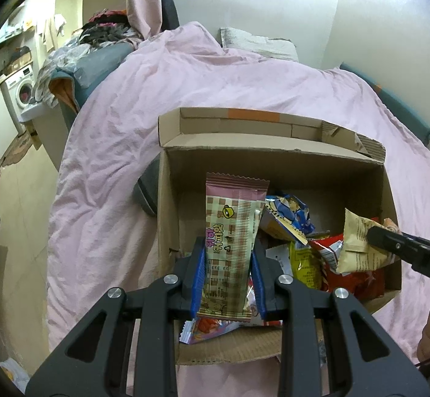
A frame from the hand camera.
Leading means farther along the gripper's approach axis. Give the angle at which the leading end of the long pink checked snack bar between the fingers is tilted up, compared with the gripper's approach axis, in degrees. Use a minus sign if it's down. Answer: 73
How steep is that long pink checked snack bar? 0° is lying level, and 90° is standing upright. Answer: 33°.
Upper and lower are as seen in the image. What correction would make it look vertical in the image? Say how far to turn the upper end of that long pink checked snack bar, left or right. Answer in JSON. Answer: {"turn": "left", "degrees": 7}
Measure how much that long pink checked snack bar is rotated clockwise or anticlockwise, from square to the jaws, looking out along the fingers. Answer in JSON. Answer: {"direction": "clockwise", "degrees": 7}
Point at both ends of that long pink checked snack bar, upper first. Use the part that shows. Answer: <238, 175> and <219, 319>
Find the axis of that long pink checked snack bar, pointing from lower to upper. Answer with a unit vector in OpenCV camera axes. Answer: x=0.12, y=-0.99, z=0.01
